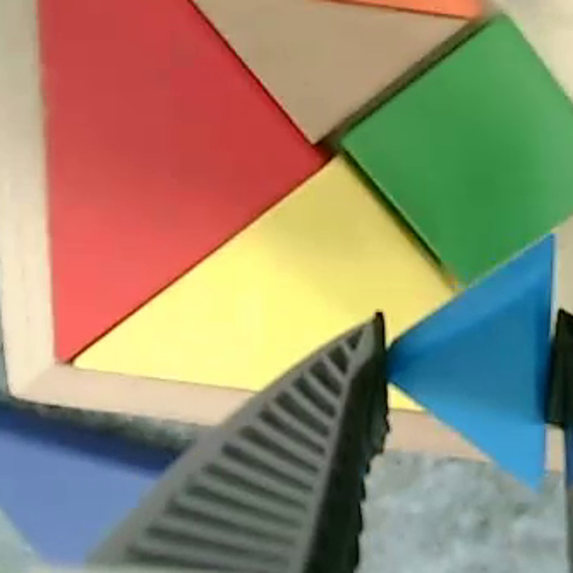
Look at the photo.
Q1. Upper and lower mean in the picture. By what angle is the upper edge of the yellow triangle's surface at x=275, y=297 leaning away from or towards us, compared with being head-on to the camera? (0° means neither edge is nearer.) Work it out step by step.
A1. Normal (right, down, forward): [-0.19, 0.53, -0.83]
Result: Towards us by 33 degrees.

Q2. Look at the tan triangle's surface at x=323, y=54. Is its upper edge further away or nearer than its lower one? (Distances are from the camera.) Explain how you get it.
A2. Normal (right, down, forward): [-0.18, 0.55, -0.82]
Result: Nearer.

